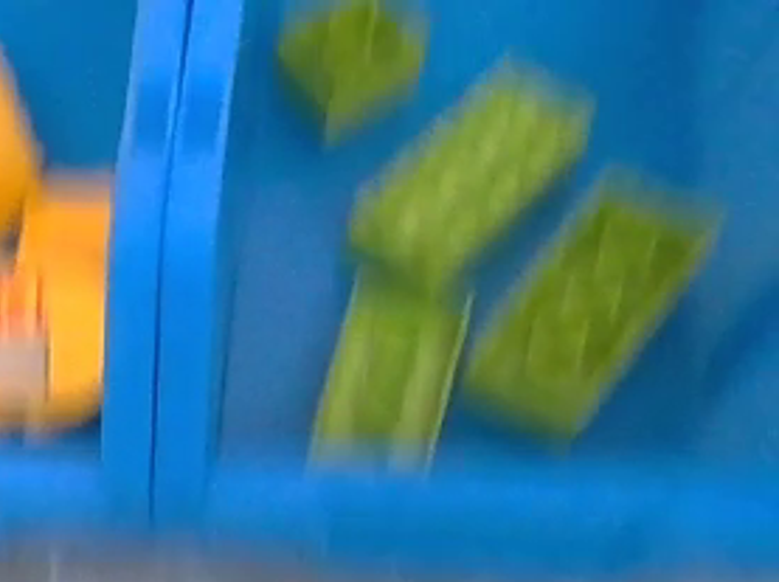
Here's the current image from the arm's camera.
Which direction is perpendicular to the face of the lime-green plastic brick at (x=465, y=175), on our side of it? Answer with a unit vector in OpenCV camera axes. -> (0.13, -0.55, -0.83)
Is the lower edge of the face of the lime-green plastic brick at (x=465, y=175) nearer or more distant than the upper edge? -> nearer
